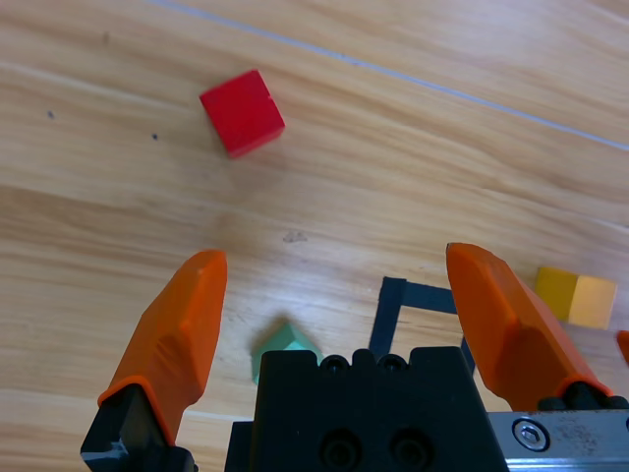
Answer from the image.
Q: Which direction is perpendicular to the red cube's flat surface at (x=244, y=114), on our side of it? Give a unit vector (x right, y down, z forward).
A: [0.16, 0.09, -0.98]
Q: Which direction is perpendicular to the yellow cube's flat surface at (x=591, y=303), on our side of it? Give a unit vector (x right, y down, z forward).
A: [0.15, 0.10, -0.98]
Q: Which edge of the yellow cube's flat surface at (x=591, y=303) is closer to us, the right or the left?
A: Left.
